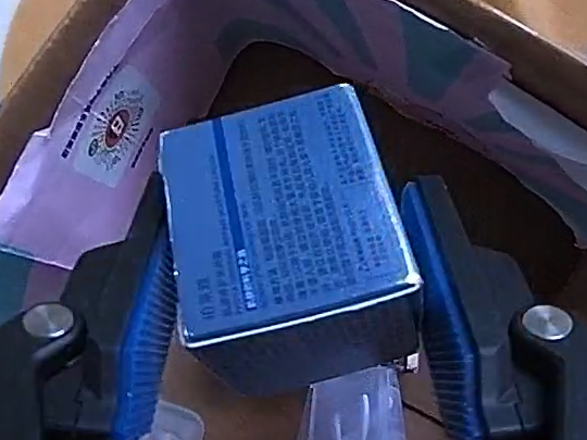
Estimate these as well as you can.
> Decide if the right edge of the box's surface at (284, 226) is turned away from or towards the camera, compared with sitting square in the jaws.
towards
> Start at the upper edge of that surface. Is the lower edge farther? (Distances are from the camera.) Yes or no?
no
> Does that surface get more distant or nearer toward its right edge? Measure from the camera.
nearer
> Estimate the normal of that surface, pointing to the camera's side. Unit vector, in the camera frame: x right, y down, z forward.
[-0.16, -0.40, -0.90]
